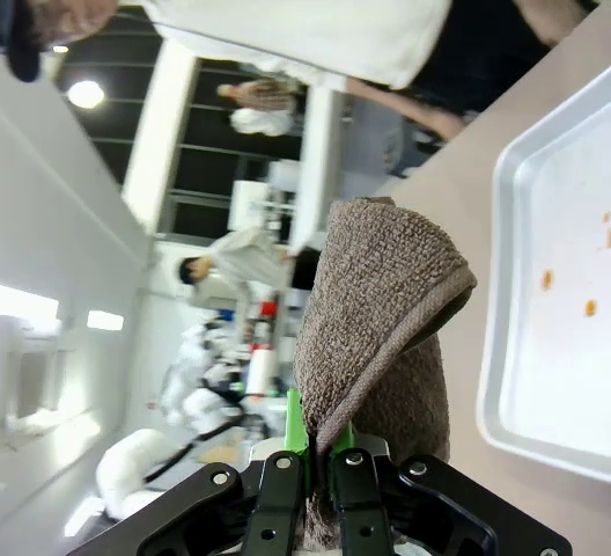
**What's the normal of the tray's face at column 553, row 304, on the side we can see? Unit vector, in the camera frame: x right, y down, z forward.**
(-0.97, -0.16, -0.18)

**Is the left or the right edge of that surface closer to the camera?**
the right edge

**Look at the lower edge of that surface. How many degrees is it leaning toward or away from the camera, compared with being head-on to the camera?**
toward the camera by 12 deg

